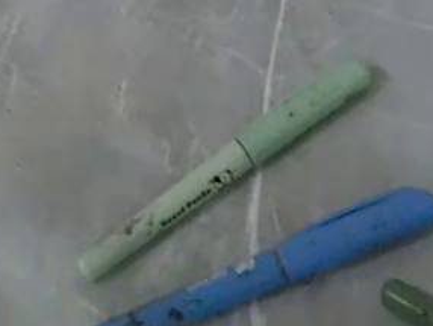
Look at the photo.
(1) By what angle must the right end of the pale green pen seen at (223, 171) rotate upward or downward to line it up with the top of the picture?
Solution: turn it down by 37 deg
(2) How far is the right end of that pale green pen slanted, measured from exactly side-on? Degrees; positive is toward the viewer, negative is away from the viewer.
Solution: -6
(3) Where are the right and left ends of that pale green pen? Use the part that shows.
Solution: (366, 64) and (82, 275)
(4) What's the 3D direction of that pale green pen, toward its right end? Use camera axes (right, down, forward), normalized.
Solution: (0.81, -0.58, 0.09)
